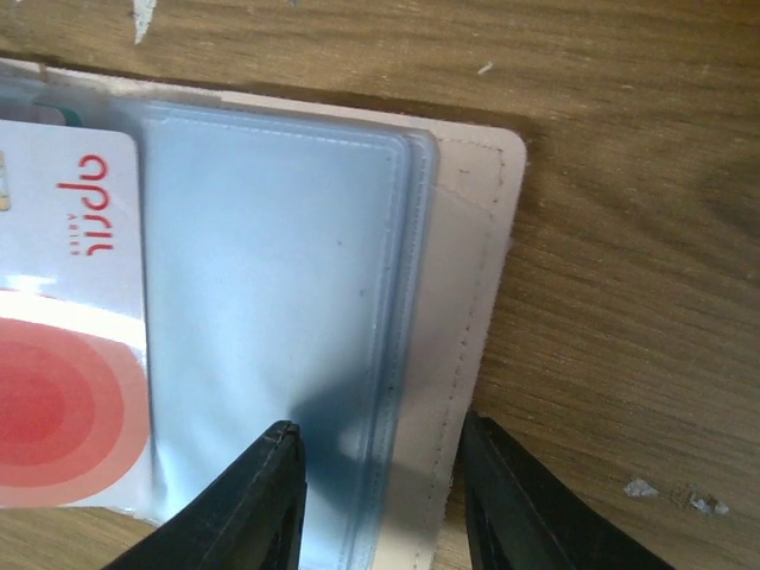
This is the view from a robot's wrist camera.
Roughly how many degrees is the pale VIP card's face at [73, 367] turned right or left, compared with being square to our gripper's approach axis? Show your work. Normal (right, down, forward): x=0.08, y=0.27, z=-0.96
Fingers: x=0.00, y=-0.44, z=0.90
Result: 5° right
